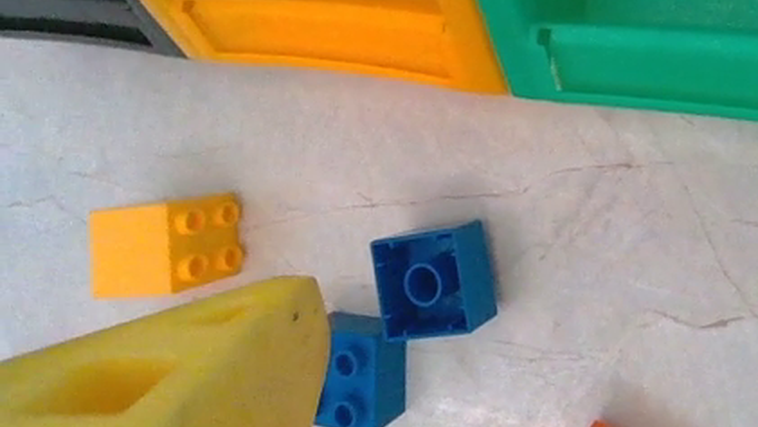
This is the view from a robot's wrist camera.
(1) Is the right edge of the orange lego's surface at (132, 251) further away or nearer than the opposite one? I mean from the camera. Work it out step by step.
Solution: Normal (right, down, forward): (-0.56, 0.13, -0.82)
Result: Nearer.
